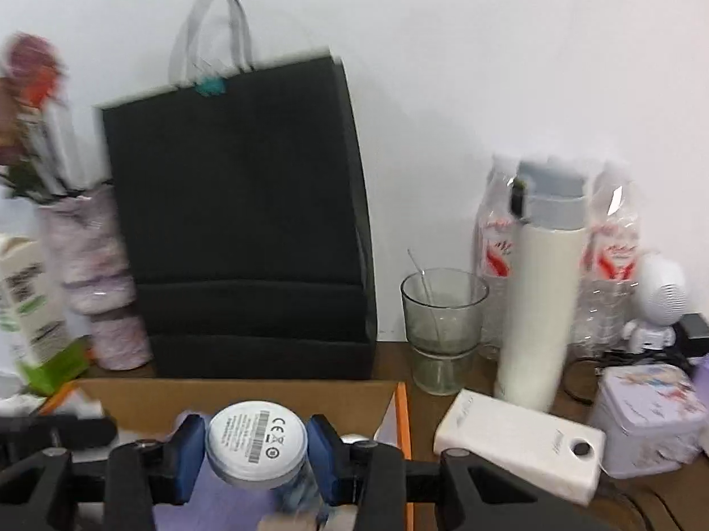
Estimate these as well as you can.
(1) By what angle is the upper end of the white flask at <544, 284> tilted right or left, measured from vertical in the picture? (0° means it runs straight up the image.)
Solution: right by 7°
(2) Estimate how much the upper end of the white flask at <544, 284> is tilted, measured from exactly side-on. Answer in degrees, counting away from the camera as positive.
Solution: -27
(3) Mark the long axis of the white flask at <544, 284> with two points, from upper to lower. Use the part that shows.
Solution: <551, 161> and <521, 406>
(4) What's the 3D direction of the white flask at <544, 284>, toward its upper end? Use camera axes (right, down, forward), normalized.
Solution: (-0.08, -0.92, -0.39)
